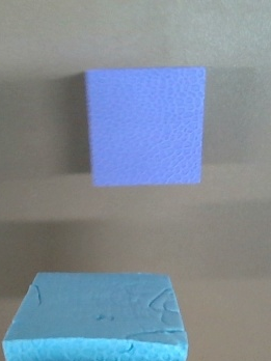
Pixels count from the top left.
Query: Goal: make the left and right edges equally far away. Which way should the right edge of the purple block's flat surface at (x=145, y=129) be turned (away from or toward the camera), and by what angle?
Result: Turn it toward the camera by 4°
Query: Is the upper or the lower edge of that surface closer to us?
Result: Upper
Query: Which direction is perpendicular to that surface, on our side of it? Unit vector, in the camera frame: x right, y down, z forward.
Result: x=0.04, y=0.28, z=-0.96
